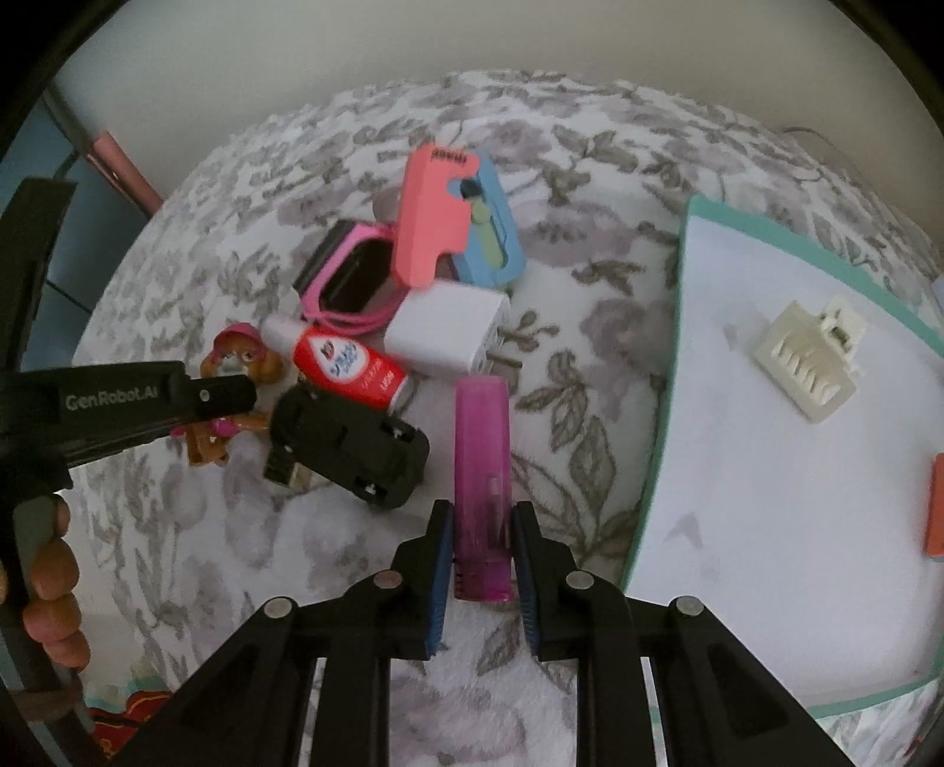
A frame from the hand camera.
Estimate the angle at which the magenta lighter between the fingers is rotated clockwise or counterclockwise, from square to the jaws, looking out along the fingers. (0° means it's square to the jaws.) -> 3 degrees counterclockwise
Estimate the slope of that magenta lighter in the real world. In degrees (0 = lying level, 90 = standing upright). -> 6 degrees
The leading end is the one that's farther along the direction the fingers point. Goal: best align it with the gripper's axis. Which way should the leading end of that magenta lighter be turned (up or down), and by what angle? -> turn it 51 degrees down
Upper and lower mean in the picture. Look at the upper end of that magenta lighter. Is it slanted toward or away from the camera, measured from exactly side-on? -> away
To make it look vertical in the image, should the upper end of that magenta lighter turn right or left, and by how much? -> turn it 2 degrees right
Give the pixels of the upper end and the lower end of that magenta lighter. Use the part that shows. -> (x=478, y=376) and (x=486, y=601)
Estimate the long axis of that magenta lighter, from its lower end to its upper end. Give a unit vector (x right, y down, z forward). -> [-0.03, -0.87, 0.49]
